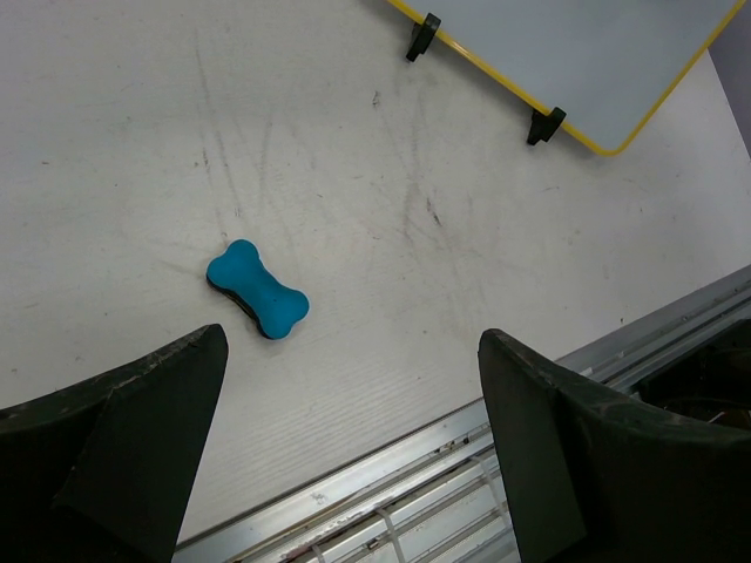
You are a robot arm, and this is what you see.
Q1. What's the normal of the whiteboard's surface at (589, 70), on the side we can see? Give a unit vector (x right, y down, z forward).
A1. x=0.03, y=0.33, z=-0.94

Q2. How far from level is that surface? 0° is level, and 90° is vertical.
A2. 35 deg.

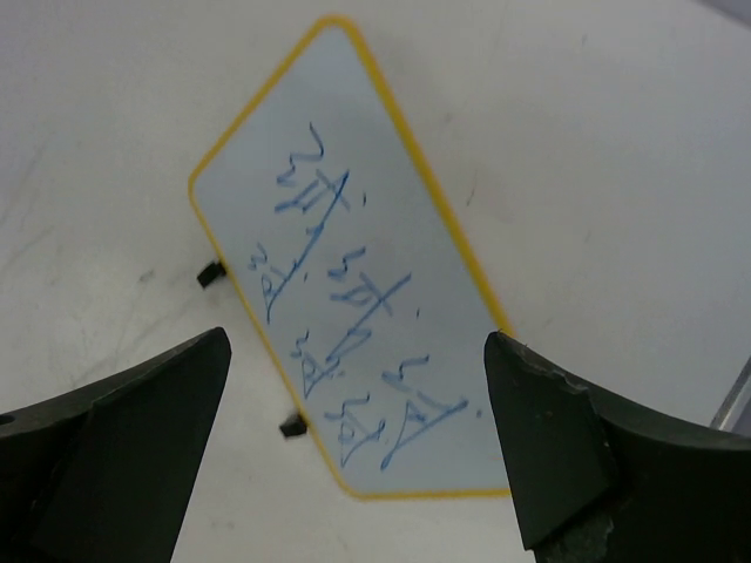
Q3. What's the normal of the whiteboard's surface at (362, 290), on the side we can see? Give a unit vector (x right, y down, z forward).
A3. x=-0.60, y=0.30, z=-0.74

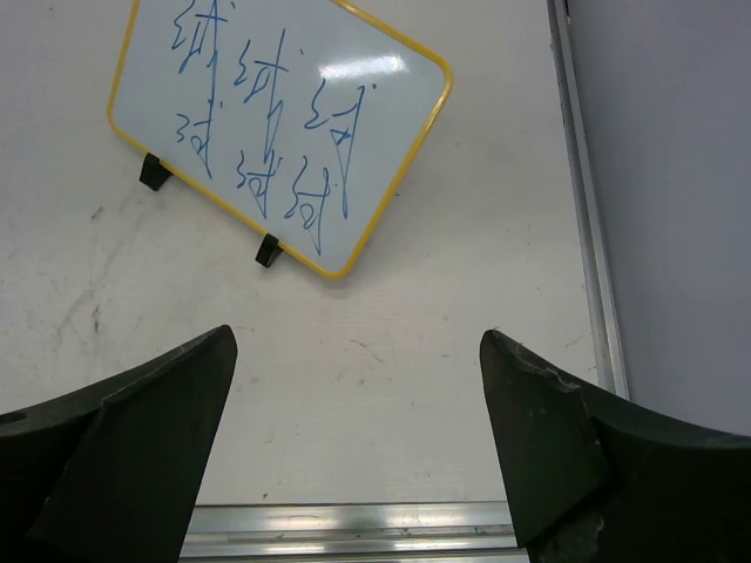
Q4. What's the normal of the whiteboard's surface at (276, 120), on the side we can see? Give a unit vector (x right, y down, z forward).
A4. x=-0.34, y=0.26, z=-0.91

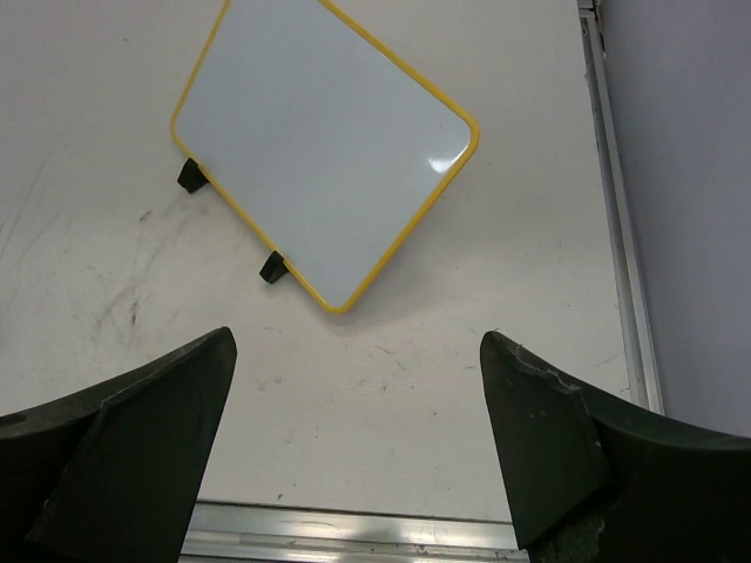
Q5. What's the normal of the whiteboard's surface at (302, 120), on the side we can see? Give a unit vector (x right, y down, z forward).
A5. x=-0.43, y=0.13, z=-0.89

